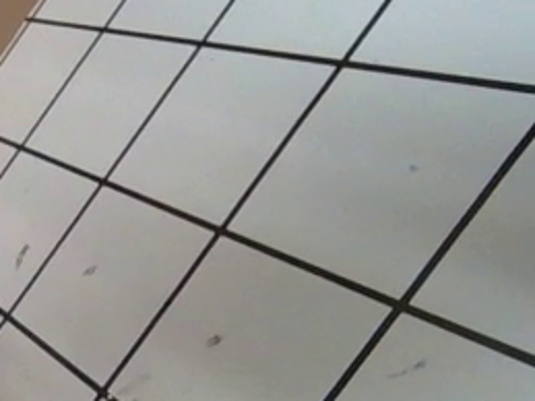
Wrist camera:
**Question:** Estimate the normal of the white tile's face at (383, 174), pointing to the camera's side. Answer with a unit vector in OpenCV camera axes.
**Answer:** [-0.47, -0.52, -0.71]

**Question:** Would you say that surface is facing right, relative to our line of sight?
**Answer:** no

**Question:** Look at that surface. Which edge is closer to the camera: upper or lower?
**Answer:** the lower edge

